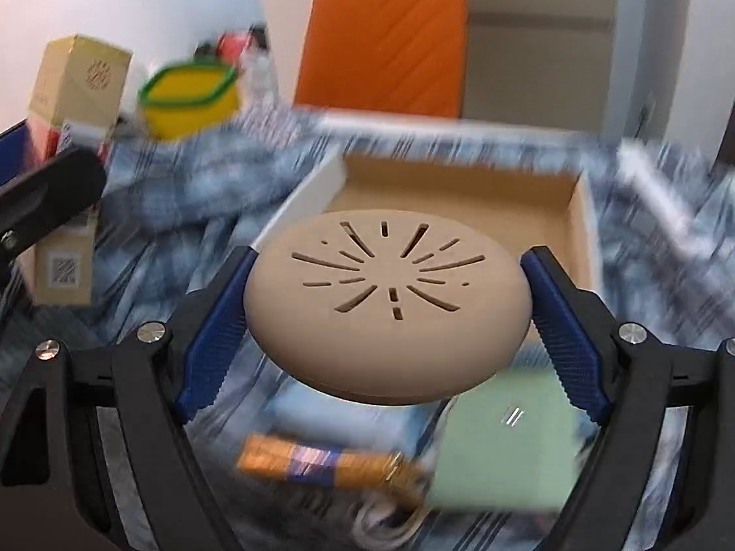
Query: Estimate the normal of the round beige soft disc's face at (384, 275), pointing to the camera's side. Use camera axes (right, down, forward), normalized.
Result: (0.01, -0.76, -0.65)
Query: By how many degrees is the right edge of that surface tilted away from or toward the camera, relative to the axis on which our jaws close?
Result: Away by 2°.
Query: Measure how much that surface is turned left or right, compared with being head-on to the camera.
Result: Right by 3°.
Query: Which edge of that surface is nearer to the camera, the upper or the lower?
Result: Lower.
